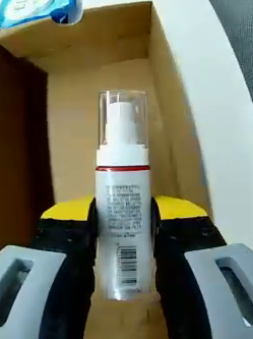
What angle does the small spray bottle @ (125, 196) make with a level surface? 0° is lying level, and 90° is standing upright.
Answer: 1 degree
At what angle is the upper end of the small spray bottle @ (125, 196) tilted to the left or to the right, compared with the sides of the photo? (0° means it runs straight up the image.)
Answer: left by 1 degree
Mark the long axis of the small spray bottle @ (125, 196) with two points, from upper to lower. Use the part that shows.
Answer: (123, 90) and (127, 299)
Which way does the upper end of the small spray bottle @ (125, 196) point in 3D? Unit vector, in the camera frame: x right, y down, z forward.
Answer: (-0.02, -1.00, 0.07)
